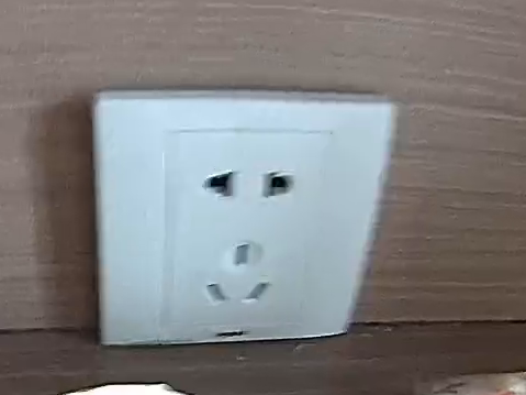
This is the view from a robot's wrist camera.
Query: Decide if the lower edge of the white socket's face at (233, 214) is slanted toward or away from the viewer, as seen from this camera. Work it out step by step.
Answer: Normal (right, down, forward): [0.23, 0.47, -0.85]
Result: away from the viewer
